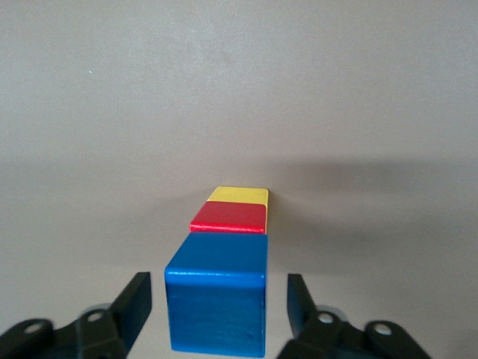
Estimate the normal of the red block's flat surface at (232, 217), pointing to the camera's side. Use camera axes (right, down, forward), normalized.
(0.01, -0.97, -0.24)
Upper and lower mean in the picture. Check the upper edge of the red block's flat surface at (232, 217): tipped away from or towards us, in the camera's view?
Away from us.
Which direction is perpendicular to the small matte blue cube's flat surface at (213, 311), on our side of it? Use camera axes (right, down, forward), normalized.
(-0.12, 0.21, -0.97)
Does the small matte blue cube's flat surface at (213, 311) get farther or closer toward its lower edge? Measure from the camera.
Farther.
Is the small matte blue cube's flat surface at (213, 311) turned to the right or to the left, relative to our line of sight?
To the left.
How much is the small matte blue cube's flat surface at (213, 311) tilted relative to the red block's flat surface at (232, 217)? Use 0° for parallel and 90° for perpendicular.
88 degrees.
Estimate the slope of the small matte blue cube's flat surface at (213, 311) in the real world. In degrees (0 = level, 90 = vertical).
2 degrees.
